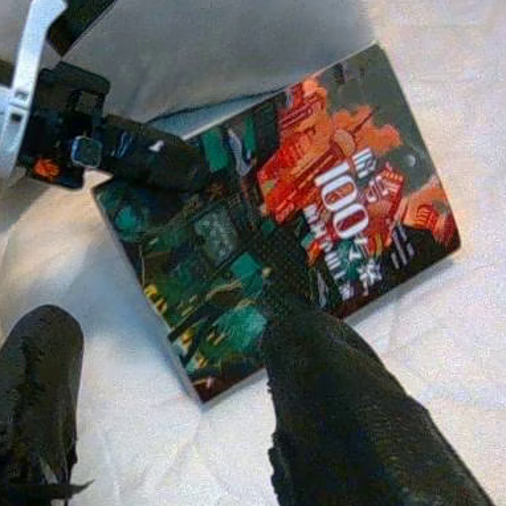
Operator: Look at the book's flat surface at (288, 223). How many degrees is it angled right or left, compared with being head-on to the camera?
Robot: right by 25°
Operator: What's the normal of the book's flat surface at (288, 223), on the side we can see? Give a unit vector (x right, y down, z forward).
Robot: (0.36, 0.04, -0.93)
